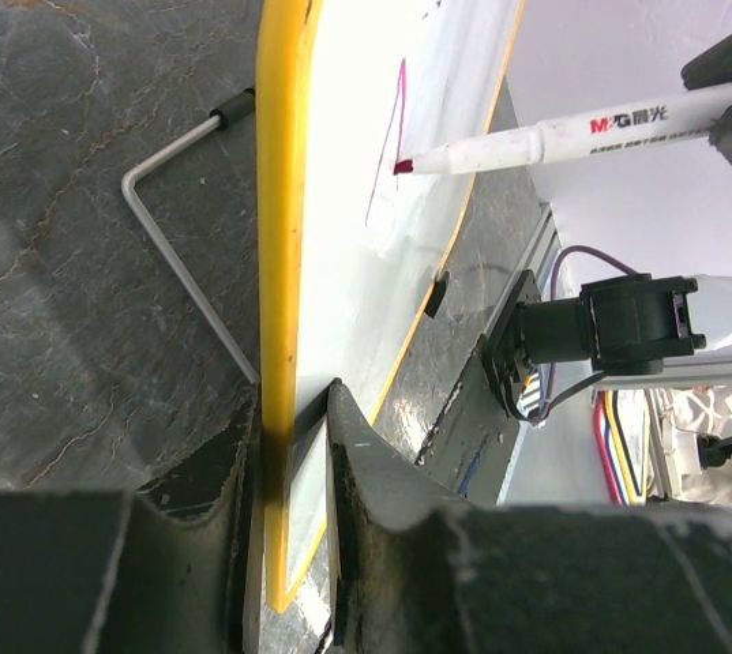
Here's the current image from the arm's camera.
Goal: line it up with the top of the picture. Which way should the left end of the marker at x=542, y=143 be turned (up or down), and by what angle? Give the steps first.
Ends: left x=394, y=170; right x=731, y=107
Result: Turn it 11° up.
